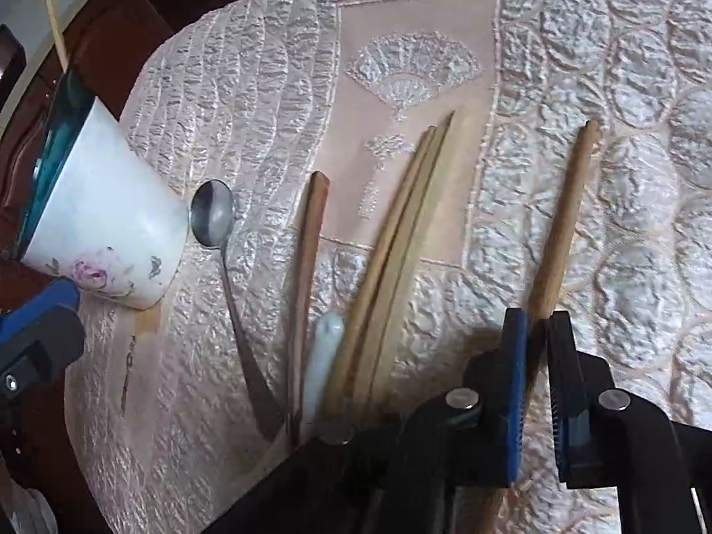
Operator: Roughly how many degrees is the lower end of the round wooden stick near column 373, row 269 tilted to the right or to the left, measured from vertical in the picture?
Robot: Left by 20 degrees
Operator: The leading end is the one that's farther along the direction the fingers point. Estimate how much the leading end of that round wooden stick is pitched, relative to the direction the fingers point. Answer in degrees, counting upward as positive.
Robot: 51
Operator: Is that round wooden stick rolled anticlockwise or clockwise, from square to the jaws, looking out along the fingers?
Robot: Clockwise
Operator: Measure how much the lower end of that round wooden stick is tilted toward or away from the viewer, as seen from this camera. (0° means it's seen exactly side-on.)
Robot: Toward by 11 degrees
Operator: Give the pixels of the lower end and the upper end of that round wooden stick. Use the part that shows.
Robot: column 329, row 415 and column 431, row 126
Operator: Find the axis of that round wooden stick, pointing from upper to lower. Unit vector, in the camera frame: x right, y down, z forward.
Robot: (-0.36, 0.92, -0.15)
